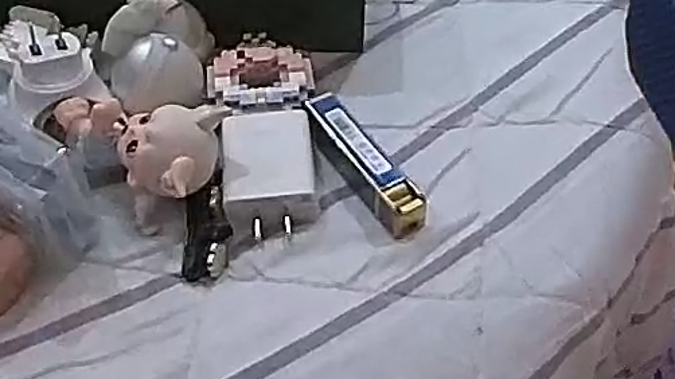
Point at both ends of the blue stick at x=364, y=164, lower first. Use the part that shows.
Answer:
x=416, y=230 and x=312, y=96
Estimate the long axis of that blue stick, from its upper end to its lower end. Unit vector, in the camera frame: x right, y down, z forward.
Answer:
x=0.50, y=0.72, z=-0.49
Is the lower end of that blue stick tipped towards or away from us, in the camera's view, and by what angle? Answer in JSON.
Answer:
{"direction": "towards", "degrees": 30}
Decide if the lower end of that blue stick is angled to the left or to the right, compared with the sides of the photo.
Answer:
Right.
